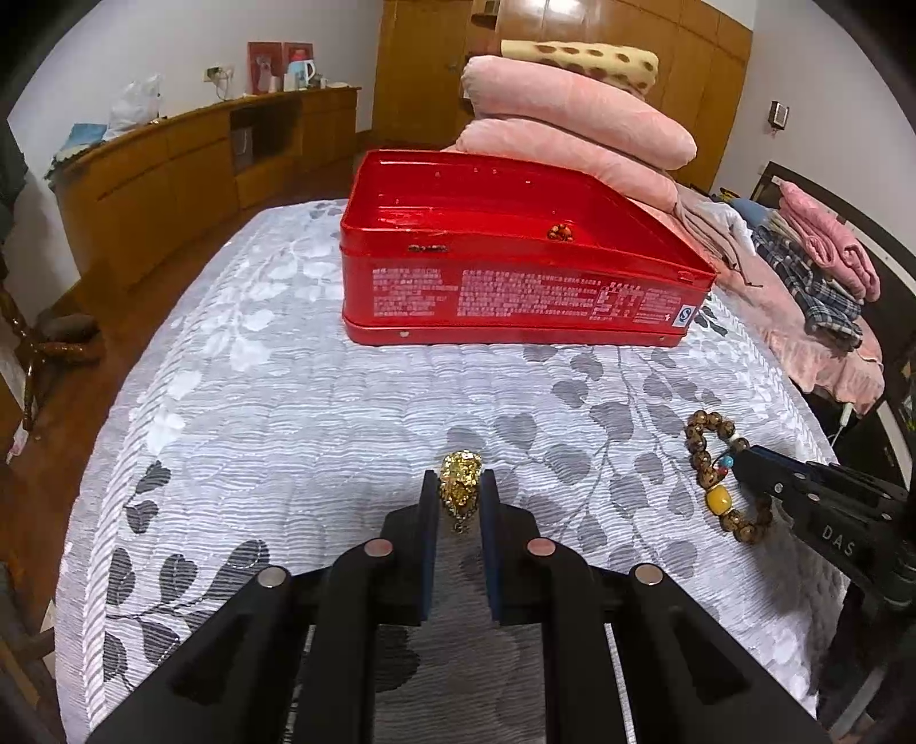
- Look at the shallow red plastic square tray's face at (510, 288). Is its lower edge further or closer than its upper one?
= Further.
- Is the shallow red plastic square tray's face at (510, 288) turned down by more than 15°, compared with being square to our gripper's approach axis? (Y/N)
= Y
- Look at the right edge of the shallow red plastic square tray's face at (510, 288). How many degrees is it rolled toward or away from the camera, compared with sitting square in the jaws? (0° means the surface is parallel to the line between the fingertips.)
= 9° away from the camera.
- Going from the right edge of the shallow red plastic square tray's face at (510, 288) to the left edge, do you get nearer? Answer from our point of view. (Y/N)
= Y
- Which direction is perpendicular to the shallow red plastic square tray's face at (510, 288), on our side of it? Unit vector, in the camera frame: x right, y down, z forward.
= x=0.16, y=0.71, z=-0.69
